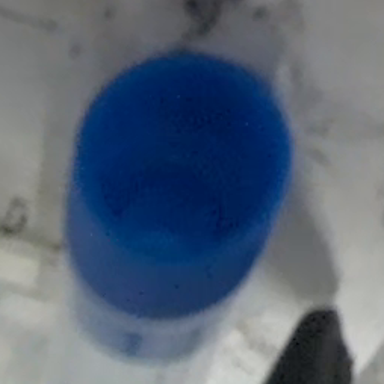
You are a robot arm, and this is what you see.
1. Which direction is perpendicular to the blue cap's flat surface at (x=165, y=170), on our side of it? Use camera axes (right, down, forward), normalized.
x=0.04, y=-0.16, z=-0.99
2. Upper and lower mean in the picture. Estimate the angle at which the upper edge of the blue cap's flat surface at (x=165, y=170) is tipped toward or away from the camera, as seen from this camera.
10° away
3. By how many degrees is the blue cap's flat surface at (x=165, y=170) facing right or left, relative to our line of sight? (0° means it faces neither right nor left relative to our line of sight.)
1° right
